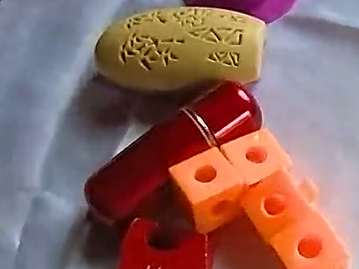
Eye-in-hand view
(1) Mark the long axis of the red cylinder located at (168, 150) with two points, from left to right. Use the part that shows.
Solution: (91, 214) and (249, 90)
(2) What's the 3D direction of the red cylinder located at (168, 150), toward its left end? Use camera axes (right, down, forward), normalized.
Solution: (-0.80, 0.60, -0.11)
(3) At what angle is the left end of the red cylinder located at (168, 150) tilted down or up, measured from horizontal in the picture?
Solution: down by 38 deg
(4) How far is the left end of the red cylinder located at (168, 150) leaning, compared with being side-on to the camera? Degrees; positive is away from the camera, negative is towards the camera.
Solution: -4
